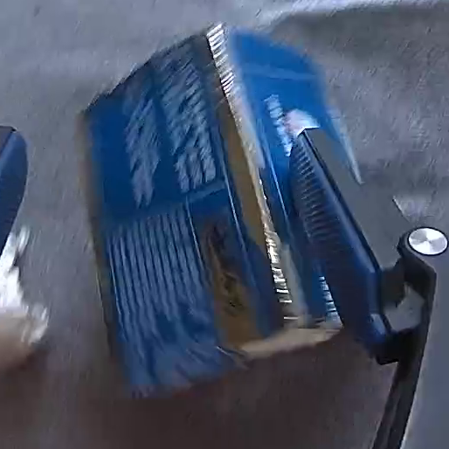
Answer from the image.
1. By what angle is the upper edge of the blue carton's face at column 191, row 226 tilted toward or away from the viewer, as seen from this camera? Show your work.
Normal (right, down, forward): x=-0.59, y=-0.07, z=-0.81
Result: 5 deg away
